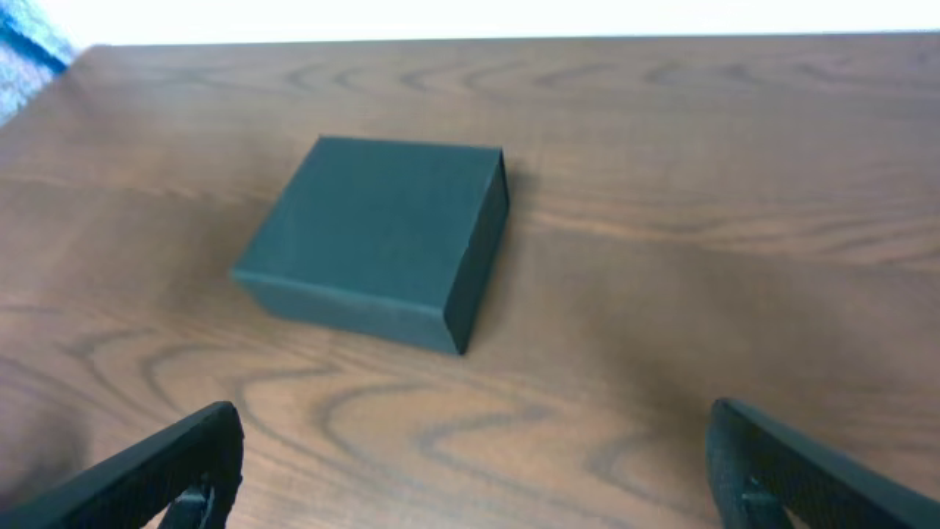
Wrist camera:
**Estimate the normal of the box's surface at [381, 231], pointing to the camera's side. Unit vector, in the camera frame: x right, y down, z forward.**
[-0.17, -0.57, -0.81]

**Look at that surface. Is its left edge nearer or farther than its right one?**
farther

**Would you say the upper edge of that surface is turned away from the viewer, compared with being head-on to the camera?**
yes

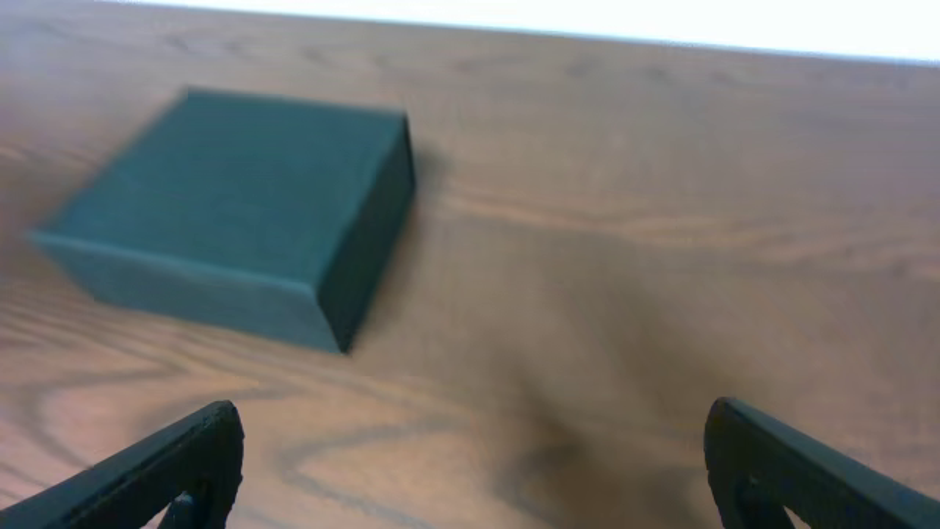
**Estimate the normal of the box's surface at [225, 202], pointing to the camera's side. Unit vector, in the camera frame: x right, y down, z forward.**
[-0.01, -0.62, -0.79]

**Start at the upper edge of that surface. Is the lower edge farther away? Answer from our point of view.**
no

